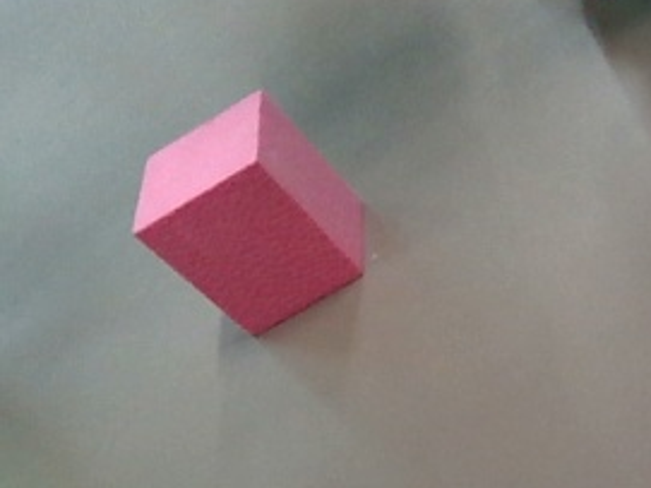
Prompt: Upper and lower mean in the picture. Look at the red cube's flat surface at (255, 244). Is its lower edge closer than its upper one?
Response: no

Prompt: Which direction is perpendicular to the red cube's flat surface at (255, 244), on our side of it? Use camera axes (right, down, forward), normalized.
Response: [-0.03, 0.55, -0.83]

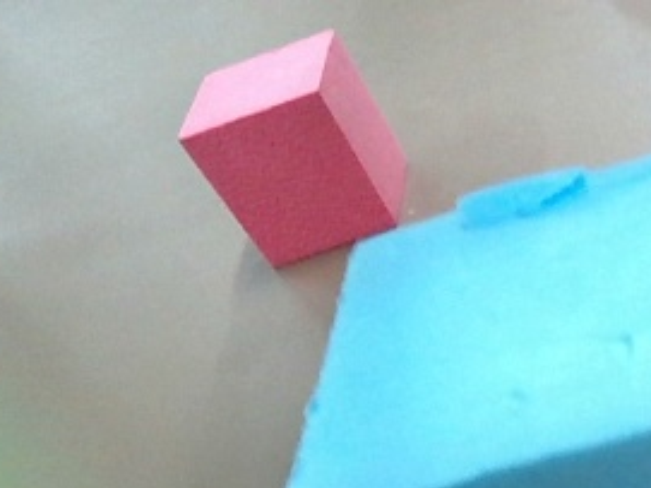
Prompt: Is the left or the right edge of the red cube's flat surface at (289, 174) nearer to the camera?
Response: right

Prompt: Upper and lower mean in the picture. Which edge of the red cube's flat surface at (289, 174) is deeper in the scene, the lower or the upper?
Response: lower

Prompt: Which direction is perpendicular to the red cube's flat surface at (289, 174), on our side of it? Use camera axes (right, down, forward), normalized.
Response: [-0.14, 0.53, -0.83]

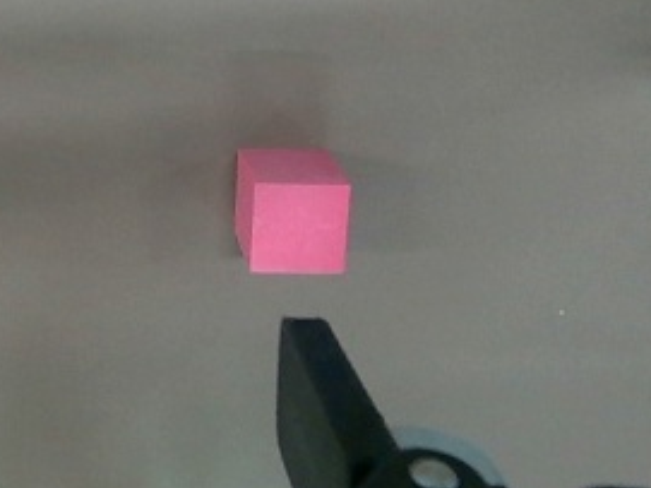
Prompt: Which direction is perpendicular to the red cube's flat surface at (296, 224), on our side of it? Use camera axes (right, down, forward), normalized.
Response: [0.22, 0.43, -0.87]

